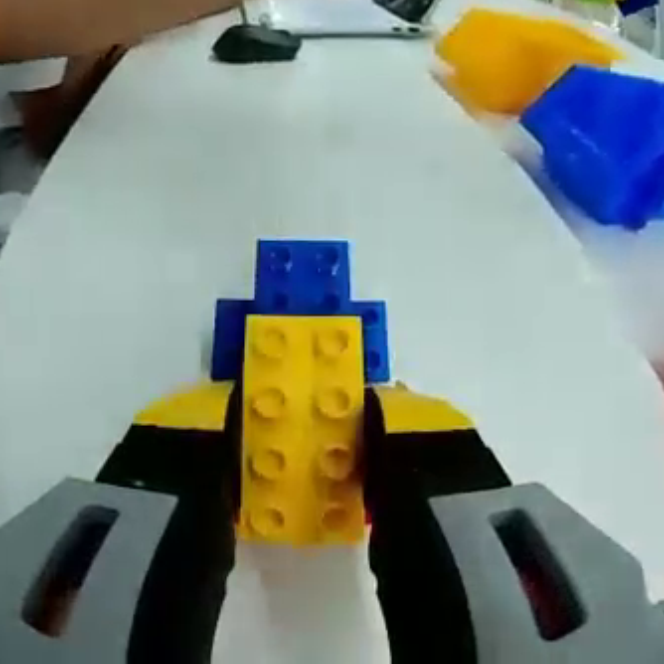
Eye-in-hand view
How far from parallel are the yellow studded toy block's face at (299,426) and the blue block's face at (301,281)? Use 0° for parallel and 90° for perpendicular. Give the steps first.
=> Normal (right, down, forward): (0.07, -0.25, -0.97)
Other normal: (0.02, -0.29, -0.96)
Result: 4°
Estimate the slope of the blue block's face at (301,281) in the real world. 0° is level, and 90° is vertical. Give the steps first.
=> Normal (right, down, forward): (0.02, -0.29, -0.96)
Up: (0.07, -0.56, -0.82)
Result: 18°
